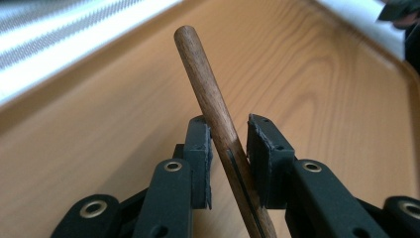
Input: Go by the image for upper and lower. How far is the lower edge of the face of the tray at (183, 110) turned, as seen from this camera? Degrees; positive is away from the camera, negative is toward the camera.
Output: -31
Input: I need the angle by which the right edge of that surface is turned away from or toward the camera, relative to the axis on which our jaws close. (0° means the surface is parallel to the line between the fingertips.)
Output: 20 degrees away
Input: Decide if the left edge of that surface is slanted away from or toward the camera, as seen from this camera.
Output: toward
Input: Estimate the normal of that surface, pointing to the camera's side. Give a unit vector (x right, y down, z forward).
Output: x=0.33, y=-0.47, z=-0.82
